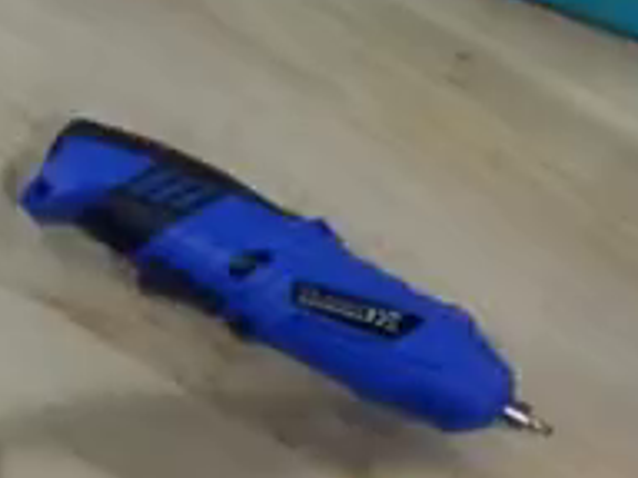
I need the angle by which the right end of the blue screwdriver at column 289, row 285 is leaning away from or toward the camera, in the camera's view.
away by 6 degrees
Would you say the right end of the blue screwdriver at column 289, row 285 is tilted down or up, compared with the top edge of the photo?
down
